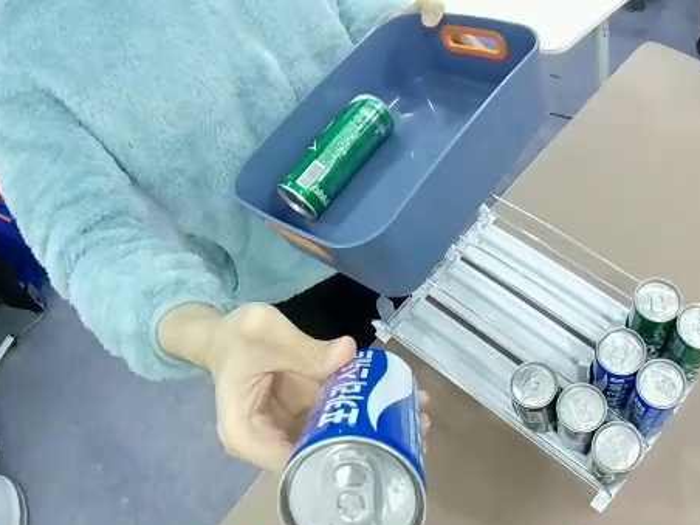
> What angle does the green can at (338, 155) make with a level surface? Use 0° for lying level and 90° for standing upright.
0°
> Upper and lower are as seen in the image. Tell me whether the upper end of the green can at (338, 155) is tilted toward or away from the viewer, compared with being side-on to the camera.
away from the viewer
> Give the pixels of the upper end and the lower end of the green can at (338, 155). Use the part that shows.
(385, 104) and (292, 208)
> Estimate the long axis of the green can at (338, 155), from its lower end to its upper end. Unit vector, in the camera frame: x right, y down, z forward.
x=0.60, y=-0.77, z=0.22
